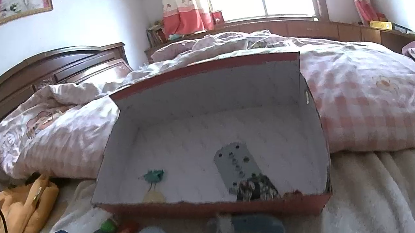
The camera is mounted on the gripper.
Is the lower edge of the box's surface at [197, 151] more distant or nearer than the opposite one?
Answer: Nearer.
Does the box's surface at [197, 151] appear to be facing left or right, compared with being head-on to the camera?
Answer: Left.
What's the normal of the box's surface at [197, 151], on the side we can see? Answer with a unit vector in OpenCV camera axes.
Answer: [-0.32, -0.69, -0.65]
